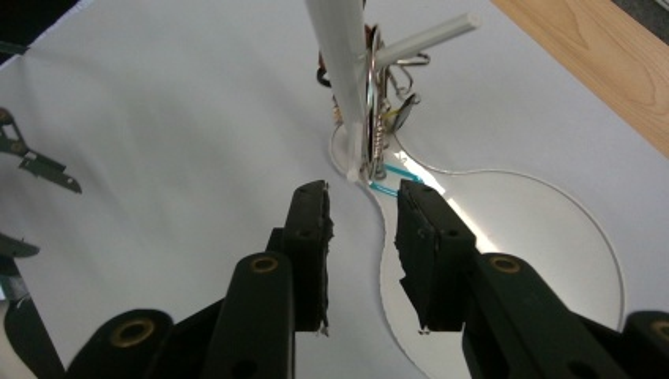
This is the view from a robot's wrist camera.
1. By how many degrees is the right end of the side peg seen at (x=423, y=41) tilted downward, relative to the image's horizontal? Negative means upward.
-23
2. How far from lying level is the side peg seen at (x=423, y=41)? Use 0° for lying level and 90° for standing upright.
32°.
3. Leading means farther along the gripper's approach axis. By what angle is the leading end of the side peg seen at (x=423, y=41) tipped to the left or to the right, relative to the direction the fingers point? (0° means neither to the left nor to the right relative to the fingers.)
52° left.
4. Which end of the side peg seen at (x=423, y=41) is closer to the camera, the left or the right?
Right.
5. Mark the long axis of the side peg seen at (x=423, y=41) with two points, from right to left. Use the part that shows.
(x=478, y=18) and (x=374, y=62)
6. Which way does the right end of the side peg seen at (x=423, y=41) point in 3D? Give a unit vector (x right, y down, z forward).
(0.75, -0.11, -0.65)
